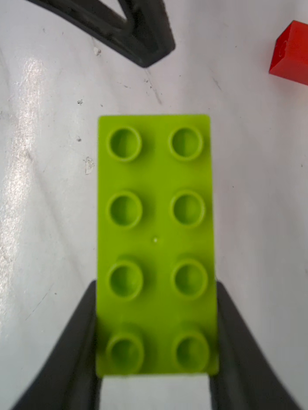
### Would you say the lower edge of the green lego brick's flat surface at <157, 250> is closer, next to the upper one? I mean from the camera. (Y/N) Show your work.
Normal (right, down, forward): [-0.04, 0.08, -1.00]
Result: N

